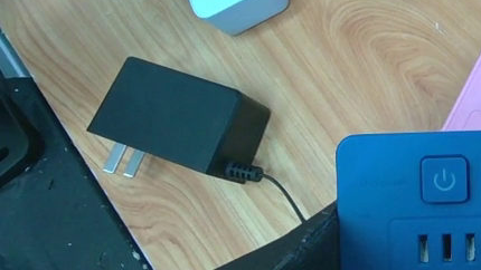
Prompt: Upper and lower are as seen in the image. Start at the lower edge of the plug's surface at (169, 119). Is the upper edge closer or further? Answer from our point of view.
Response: Further.

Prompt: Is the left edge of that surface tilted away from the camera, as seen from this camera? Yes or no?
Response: Yes.

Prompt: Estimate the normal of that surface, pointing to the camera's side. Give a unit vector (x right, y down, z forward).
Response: x=-0.52, y=-0.24, z=-0.82

